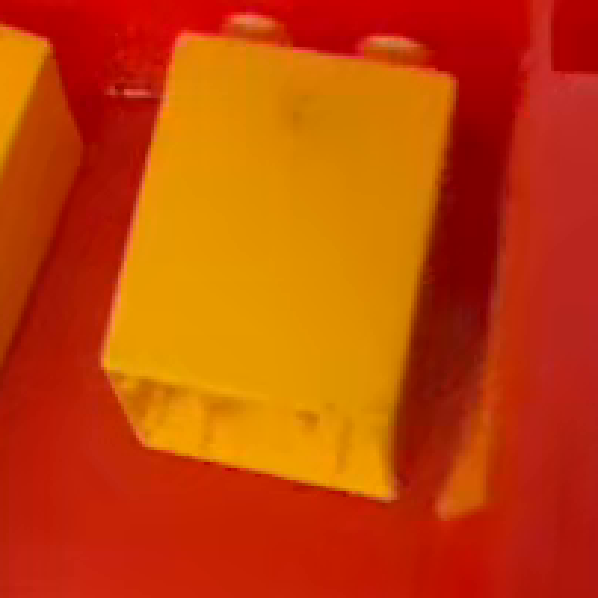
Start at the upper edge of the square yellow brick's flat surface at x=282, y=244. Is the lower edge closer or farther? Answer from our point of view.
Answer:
closer
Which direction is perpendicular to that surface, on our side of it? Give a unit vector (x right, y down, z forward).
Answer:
[-0.08, -0.33, -0.94]
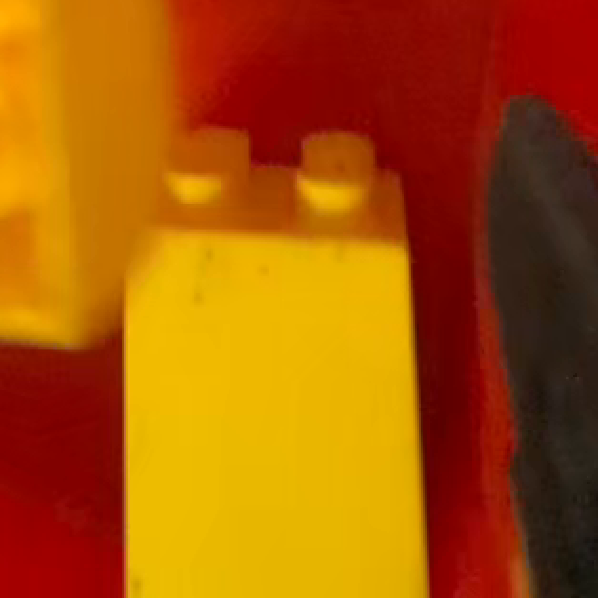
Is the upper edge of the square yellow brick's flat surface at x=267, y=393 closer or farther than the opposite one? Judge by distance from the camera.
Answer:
closer
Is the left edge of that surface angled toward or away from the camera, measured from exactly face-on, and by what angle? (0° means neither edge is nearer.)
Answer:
away by 4 degrees
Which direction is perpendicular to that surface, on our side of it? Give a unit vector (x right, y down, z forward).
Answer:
[-0.05, 0.28, -0.96]
